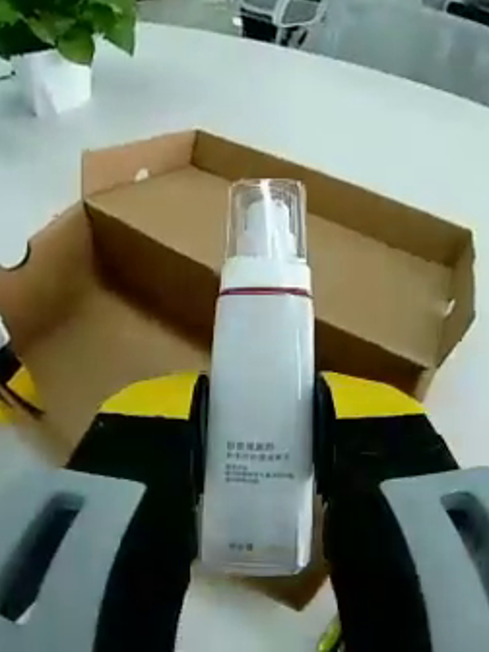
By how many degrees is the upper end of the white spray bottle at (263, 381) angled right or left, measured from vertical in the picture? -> 2 degrees right
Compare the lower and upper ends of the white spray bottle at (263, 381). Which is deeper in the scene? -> The upper end
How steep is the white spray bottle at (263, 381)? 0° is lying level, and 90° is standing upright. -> 14 degrees
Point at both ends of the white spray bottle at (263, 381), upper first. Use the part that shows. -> (268, 180) and (253, 575)
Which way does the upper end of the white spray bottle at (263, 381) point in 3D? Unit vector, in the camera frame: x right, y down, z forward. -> x=0.05, y=-0.95, z=0.30
